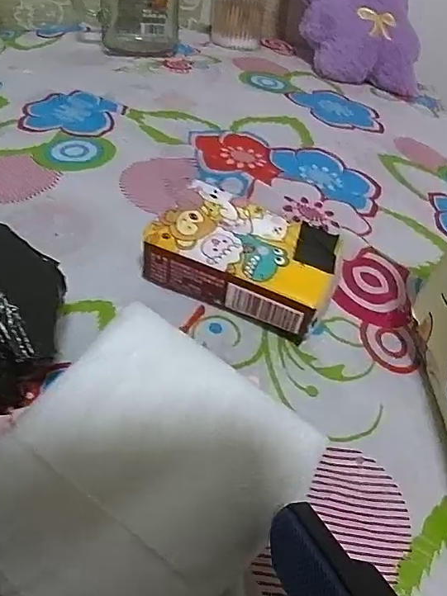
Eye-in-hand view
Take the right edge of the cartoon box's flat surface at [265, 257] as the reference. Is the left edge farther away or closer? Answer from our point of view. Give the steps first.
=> Normal (right, down, forward): (0.17, -0.70, -0.69)
Result: Closer
